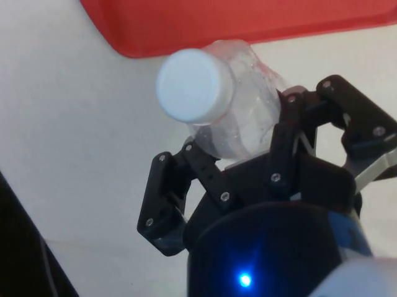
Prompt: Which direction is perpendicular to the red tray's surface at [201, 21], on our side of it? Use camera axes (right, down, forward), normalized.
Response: [0.03, 0.60, -0.80]

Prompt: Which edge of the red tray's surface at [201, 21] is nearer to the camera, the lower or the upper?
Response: Upper

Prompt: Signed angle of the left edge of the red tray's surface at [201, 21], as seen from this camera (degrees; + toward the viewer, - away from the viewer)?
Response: 2

